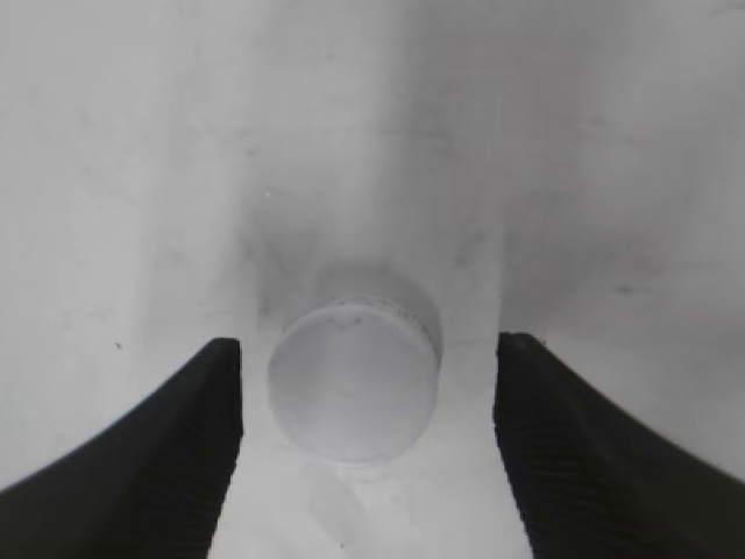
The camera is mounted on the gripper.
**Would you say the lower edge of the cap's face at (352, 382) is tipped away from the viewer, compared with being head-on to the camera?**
Yep

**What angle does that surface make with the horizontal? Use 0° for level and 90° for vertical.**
3°

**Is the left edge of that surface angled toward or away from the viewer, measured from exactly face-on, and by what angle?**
6° away

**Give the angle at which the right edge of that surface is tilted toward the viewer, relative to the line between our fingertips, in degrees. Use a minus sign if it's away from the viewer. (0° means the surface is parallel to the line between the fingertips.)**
5

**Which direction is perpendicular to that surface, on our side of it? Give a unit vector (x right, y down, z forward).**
x=-0.06, y=0.22, z=-0.97

